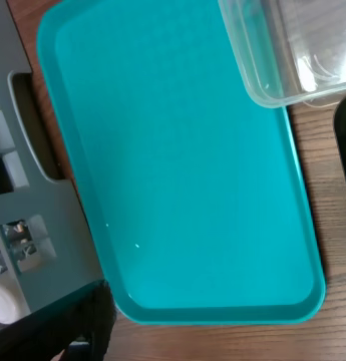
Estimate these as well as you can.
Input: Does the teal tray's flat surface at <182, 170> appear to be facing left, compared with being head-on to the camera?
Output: Yes.
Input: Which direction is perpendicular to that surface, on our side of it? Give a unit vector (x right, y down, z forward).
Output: [-0.60, 0.18, -0.78]
